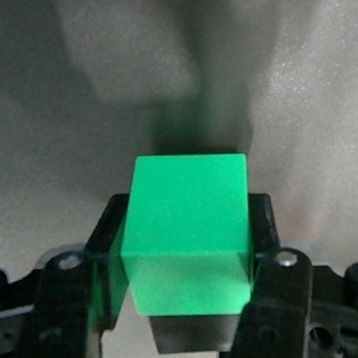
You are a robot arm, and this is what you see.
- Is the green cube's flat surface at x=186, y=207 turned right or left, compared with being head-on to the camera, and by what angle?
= 3 deg left
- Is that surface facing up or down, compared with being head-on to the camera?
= Up
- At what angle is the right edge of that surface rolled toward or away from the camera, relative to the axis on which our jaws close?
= 1 deg away from the camera
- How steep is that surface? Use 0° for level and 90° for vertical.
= 88 deg
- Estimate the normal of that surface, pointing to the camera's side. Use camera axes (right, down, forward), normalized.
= (-0.05, -0.66, -0.75)
